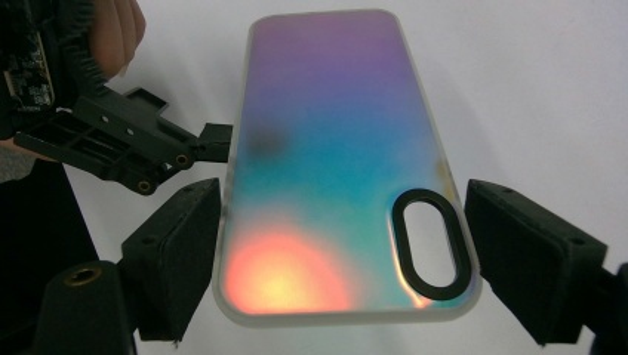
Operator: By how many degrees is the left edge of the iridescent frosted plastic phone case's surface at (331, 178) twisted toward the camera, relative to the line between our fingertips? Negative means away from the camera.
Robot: -1
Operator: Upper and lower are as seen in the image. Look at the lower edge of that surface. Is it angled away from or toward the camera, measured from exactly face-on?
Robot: toward the camera
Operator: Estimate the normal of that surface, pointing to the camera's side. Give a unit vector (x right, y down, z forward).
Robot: x=-0.01, y=-0.53, z=-0.85
